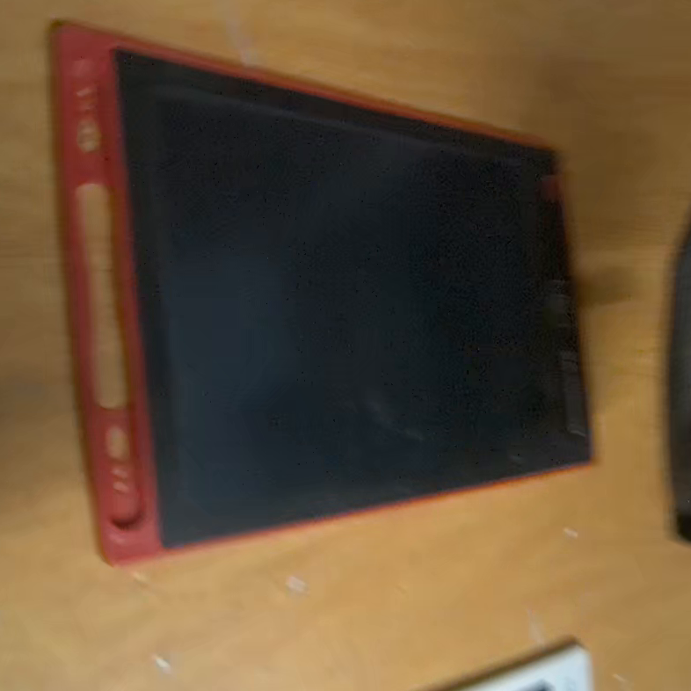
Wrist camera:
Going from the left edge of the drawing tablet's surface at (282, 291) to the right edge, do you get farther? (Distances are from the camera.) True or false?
true
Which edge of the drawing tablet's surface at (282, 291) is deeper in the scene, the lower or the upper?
the upper edge
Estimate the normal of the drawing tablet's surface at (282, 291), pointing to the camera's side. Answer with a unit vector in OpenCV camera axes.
x=0.57, y=-0.19, z=-0.80
